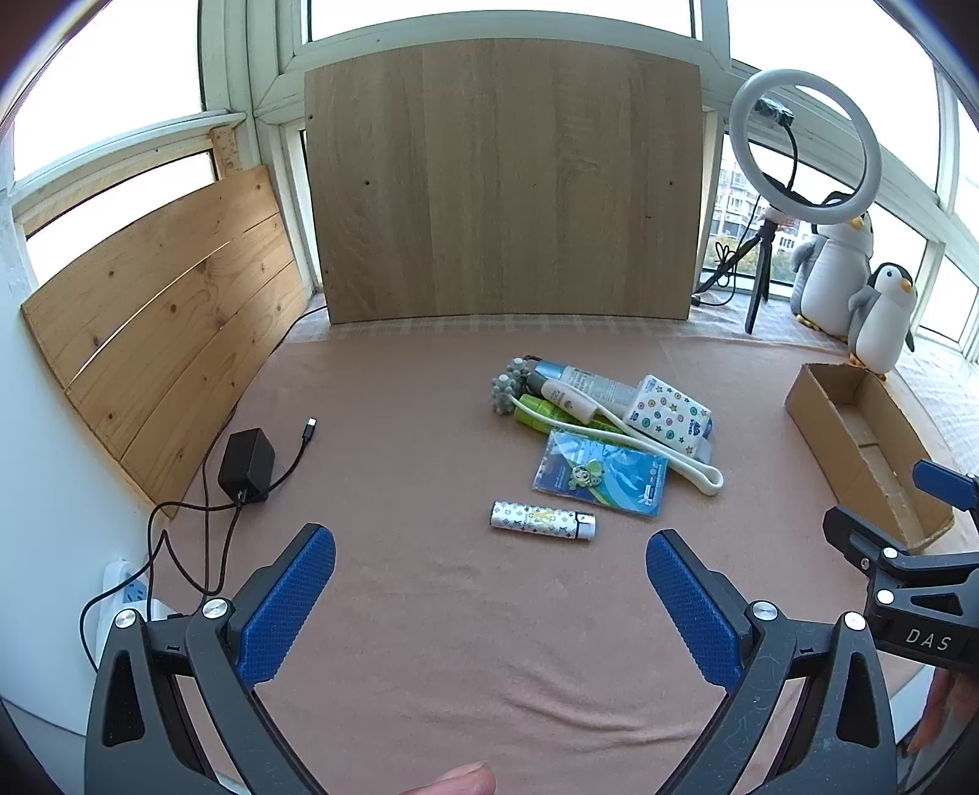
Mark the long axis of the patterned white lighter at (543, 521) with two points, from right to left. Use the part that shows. (596, 529) and (490, 512)
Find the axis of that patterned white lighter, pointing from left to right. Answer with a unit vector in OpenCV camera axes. [0.97, 0.13, -0.20]
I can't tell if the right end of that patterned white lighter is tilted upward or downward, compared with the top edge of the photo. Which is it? Down
